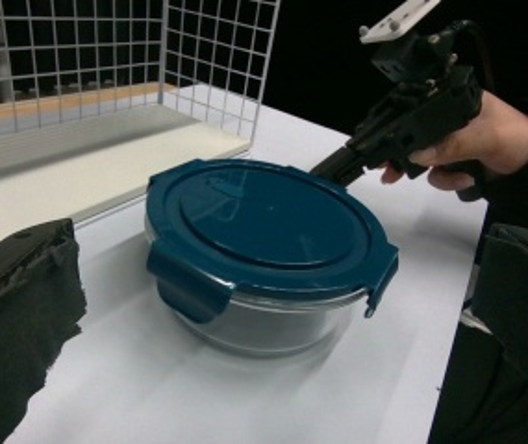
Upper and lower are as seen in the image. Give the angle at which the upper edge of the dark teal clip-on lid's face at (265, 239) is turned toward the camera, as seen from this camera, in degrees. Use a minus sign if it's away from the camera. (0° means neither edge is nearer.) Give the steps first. Normal (right, down, forward): (0.21, -0.83, -0.52)
Result: -55
